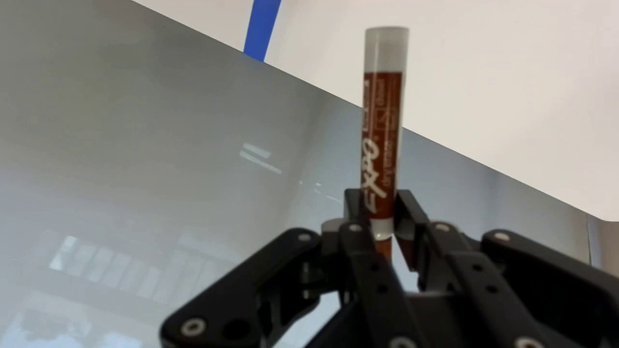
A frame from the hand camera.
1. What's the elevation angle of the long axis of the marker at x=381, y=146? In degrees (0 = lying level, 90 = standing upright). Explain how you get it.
Ends: lower x=378, y=259; upper x=385, y=26
Axis, upper to lower (right, down, forward): (0.03, 0.96, 0.28)
Up: (-0.28, 0.83, -0.47)
Result: 42 degrees
